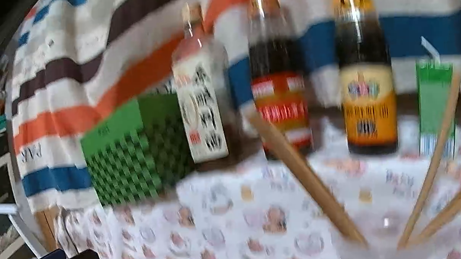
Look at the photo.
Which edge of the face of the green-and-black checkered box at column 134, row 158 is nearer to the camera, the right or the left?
right

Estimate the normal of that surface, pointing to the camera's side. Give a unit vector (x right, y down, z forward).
[-0.41, 0.18, -0.90]

